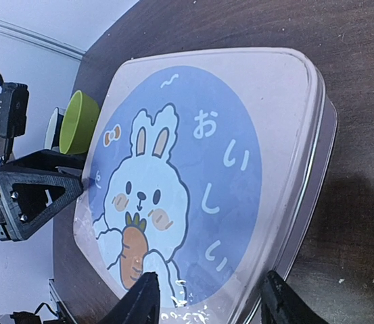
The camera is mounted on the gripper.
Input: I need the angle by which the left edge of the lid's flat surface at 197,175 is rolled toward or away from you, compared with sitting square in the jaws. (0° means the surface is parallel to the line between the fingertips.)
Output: Away by 37 degrees.
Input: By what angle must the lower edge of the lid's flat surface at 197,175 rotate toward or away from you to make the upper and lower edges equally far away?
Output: Turn it away from me by 7 degrees.
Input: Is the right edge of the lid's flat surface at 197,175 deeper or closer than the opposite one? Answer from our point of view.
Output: Closer.
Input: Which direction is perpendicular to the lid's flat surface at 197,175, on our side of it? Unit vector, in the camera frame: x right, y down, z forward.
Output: [-0.68, -0.14, -0.72]
